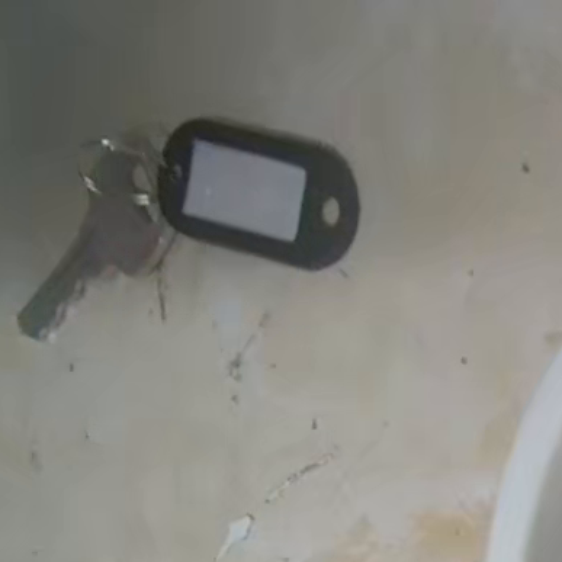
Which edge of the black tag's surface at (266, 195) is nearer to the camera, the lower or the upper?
Lower
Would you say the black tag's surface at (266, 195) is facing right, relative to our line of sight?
No
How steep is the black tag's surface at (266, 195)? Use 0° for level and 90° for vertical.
1 deg
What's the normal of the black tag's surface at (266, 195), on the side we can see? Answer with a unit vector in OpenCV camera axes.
[-0.70, -0.24, -0.67]
